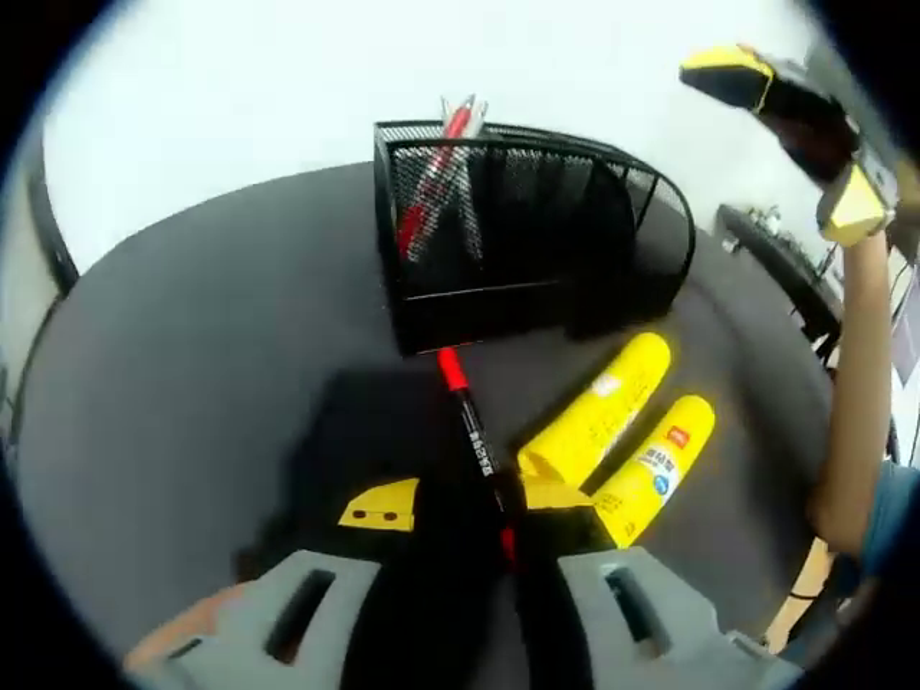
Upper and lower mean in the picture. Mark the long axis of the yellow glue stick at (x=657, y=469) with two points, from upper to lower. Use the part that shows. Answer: (x=705, y=400) and (x=600, y=530)
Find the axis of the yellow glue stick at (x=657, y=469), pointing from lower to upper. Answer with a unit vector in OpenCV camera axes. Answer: (0.84, -0.39, 0.38)
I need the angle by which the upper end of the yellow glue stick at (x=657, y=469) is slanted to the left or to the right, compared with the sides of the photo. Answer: 39° to the right
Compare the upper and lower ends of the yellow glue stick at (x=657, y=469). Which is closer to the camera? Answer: the lower end
